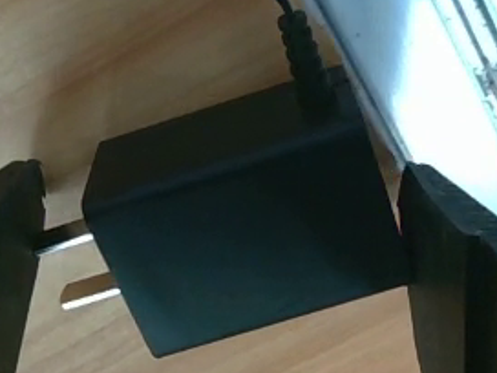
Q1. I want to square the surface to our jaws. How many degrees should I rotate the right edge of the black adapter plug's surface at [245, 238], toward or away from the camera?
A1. turn it toward the camera by 3°

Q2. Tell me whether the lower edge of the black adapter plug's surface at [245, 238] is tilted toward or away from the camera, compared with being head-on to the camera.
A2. away

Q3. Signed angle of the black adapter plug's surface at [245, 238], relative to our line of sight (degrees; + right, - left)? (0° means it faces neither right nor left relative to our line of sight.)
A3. 3

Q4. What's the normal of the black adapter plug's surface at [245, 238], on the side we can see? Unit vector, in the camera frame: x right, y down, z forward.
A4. x=0.05, y=0.50, z=-0.87

